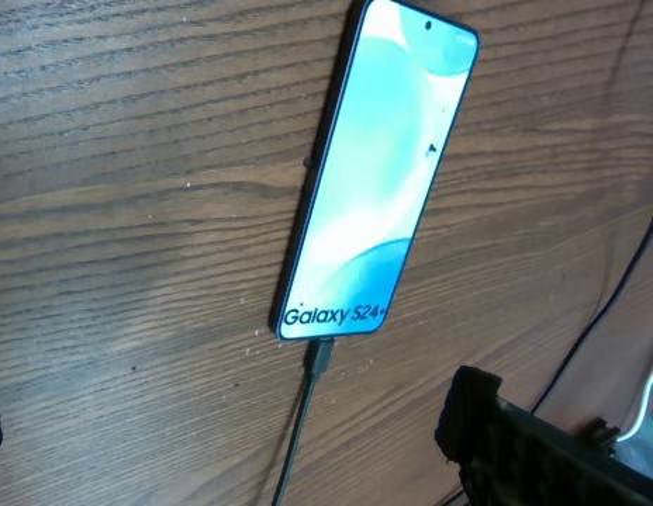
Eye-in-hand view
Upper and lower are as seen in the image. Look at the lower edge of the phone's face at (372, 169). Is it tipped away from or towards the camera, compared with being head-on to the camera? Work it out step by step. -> Normal (right, down, forward): (0.61, 0.37, -0.70)
Result: away
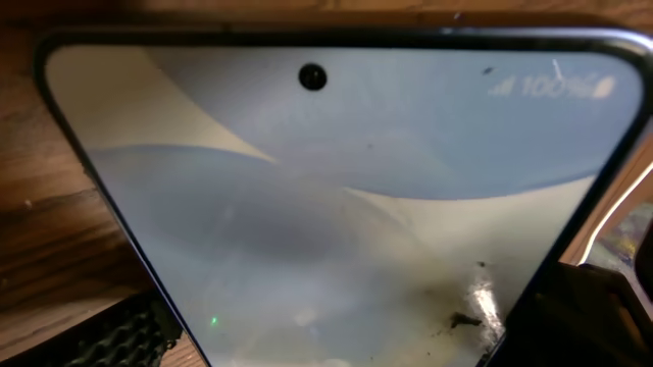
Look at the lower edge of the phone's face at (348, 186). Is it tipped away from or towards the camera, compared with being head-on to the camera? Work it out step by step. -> Normal (right, down, forward): (-0.10, 0.56, -0.82)
Result: away
